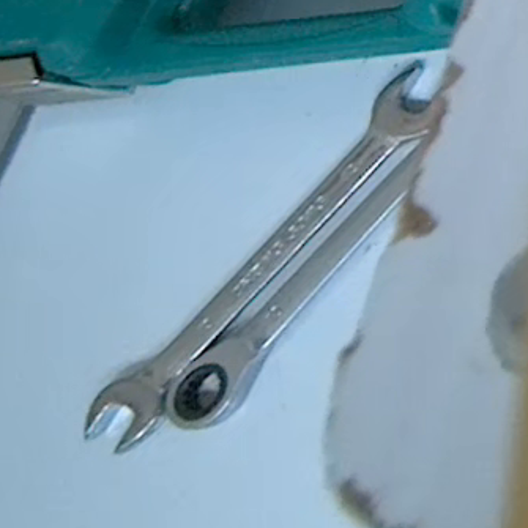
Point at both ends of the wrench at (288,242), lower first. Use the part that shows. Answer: (96,443) and (441,80)
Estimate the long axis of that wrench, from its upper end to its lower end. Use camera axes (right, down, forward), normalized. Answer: (-0.59, 0.73, 0.34)
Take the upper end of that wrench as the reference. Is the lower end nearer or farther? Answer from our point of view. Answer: Farther.
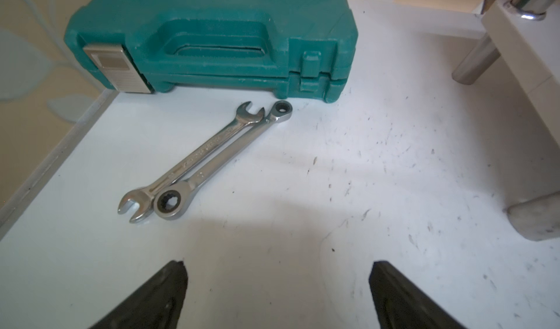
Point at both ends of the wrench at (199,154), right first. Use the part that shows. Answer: (261,105) and (121,216)
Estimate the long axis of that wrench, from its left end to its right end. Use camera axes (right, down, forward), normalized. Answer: (0.69, -0.64, 0.35)
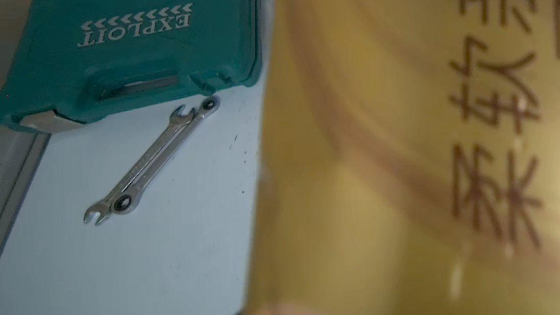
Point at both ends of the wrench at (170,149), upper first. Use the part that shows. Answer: (215,97) and (114,213)
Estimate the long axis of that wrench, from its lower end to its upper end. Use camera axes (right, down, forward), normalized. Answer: (0.53, -0.85, 0.02)
